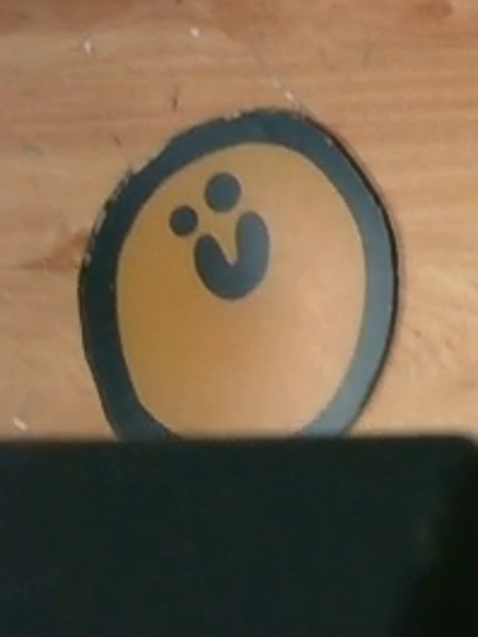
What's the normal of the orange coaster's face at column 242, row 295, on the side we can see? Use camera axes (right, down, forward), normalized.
x=-0.62, y=0.09, z=-0.78
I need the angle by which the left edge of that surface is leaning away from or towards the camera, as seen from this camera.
Away from the camera by 38 degrees.
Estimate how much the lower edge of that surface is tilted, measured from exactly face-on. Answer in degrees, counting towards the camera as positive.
-5
